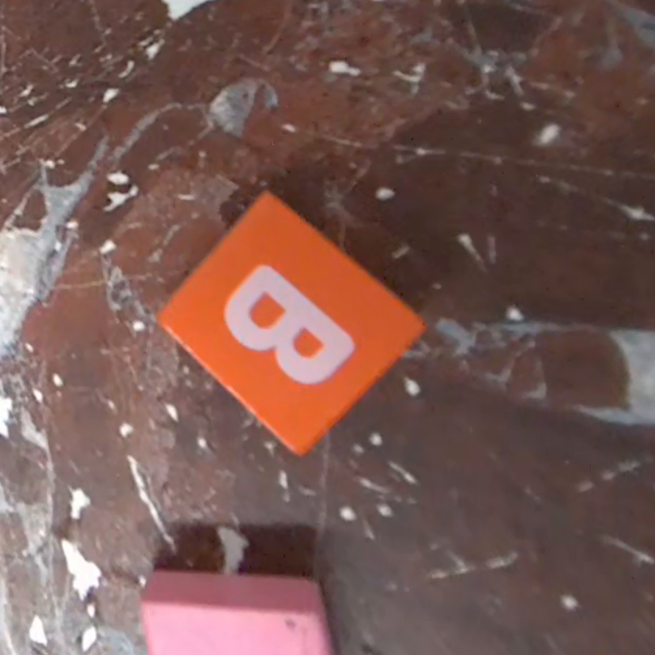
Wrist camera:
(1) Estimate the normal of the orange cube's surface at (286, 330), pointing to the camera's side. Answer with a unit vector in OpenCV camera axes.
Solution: (0.01, 0.13, -0.99)
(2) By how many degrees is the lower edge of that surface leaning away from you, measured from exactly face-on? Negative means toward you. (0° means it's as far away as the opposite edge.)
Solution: 8
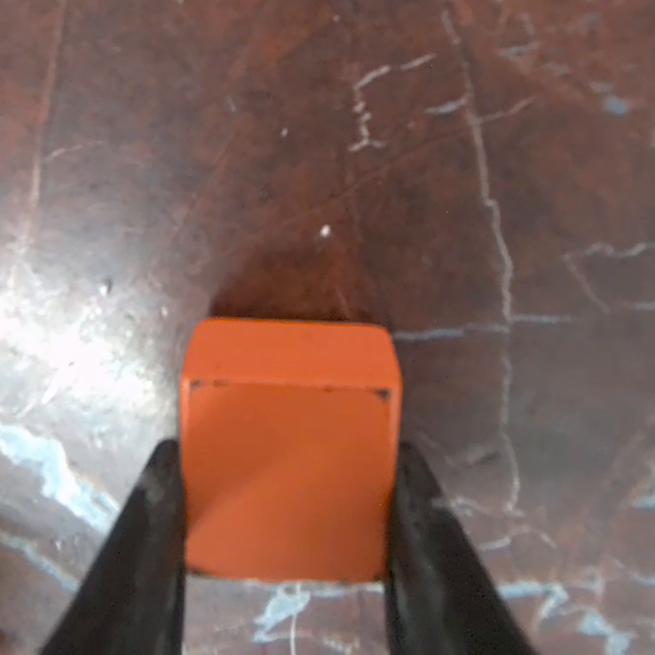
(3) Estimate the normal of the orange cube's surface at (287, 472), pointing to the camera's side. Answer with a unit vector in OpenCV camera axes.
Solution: (0.05, 0.43, -0.90)
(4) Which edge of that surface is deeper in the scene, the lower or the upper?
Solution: Lower
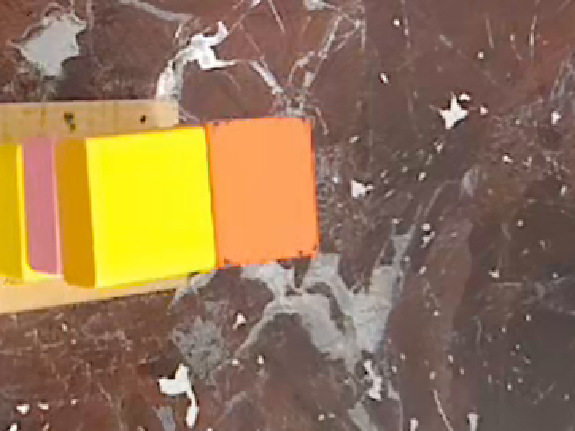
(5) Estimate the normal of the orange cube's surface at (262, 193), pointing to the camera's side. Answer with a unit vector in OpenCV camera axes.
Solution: (0.65, 0.01, -0.76)
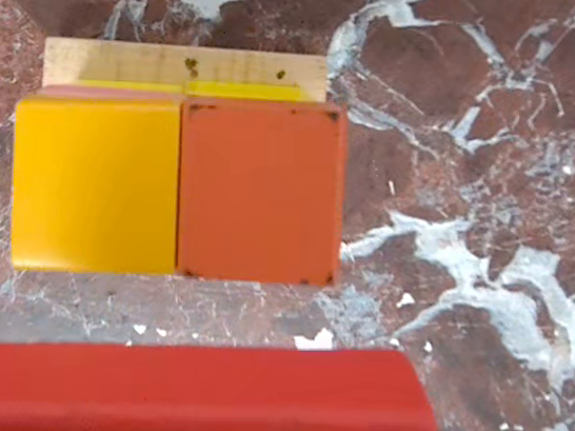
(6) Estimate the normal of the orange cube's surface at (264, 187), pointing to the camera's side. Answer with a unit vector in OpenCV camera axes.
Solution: (0.09, 0.24, -0.97)
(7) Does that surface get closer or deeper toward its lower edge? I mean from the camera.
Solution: Deeper
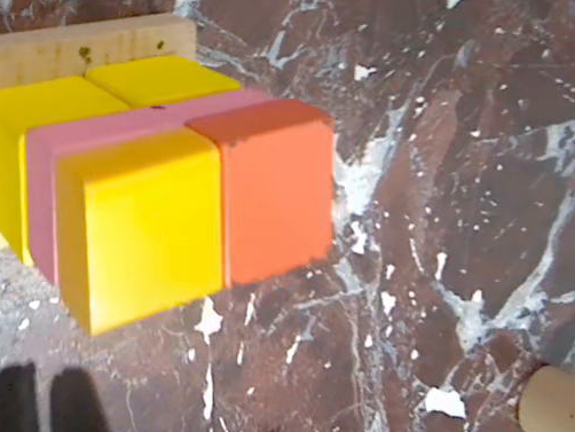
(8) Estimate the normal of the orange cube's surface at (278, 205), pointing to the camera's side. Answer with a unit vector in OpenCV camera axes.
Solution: (0.64, 0.34, -0.68)
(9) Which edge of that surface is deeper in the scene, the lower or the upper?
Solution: Lower
